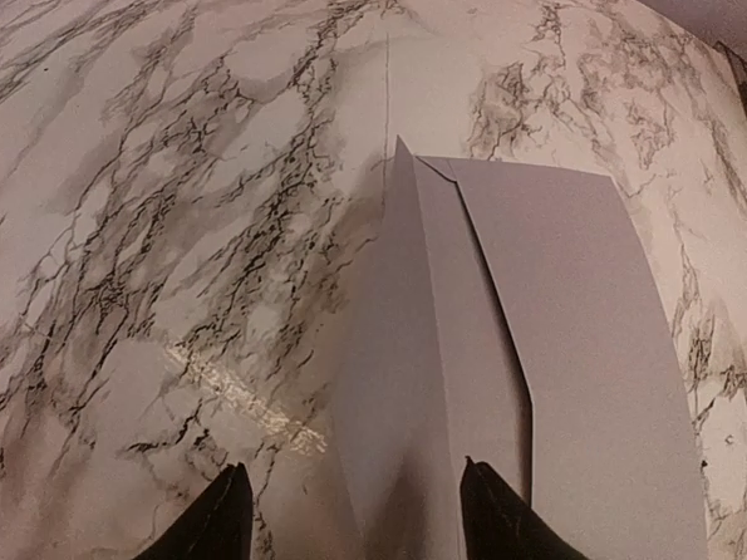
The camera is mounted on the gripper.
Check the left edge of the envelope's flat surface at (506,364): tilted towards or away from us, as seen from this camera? towards us
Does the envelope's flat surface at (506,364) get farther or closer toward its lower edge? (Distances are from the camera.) closer
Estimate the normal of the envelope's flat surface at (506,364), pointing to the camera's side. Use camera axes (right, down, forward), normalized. x=0.08, y=-0.45, z=-0.89
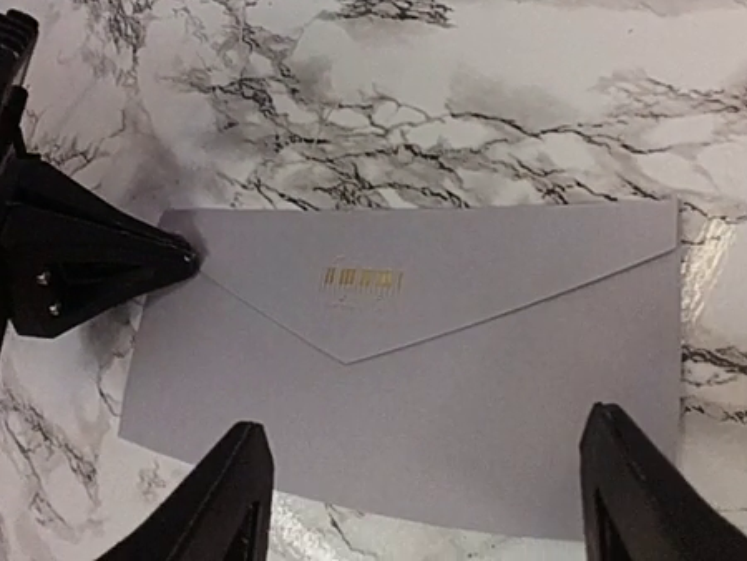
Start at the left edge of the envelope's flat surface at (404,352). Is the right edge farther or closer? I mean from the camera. closer
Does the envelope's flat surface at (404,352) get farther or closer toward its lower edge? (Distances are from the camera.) closer
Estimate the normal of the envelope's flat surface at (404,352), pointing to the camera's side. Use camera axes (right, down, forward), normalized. x=-0.39, y=-0.26, z=-0.88
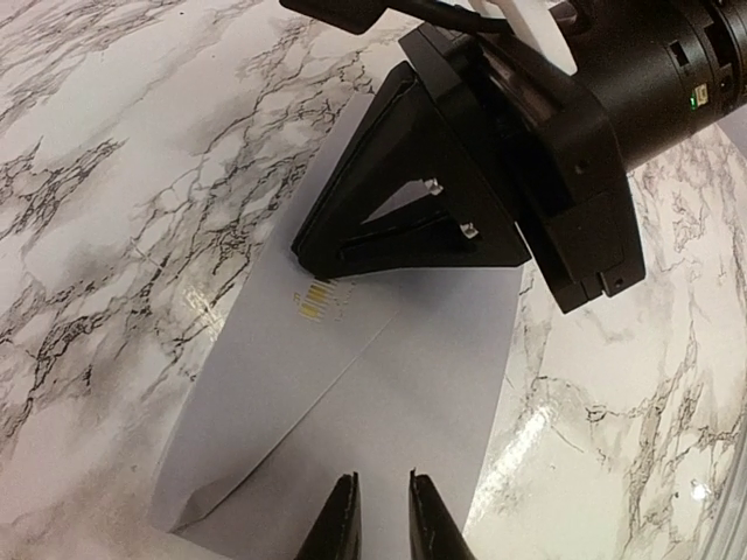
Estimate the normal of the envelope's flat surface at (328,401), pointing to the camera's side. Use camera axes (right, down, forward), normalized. x=0.20, y=-0.39, z=-0.90
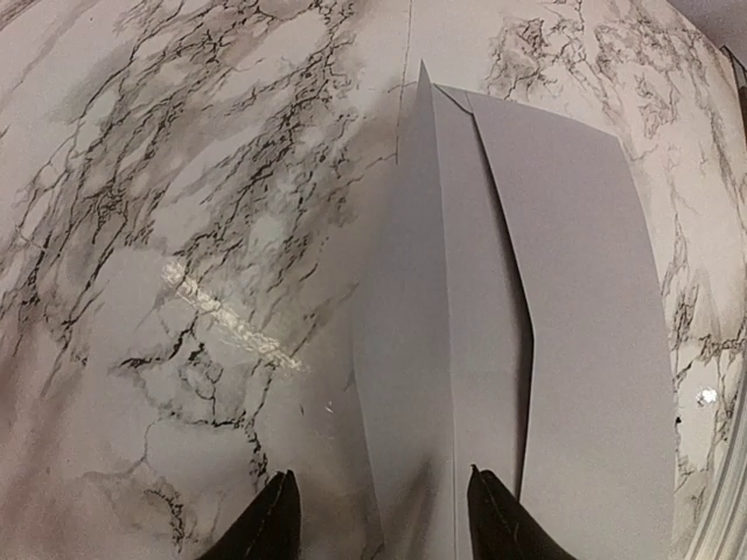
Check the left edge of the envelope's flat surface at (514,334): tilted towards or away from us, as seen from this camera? towards us
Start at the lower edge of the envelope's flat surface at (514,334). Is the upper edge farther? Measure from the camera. yep
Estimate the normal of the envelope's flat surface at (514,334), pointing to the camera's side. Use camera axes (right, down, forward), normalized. x=0.17, y=-0.29, z=-0.94
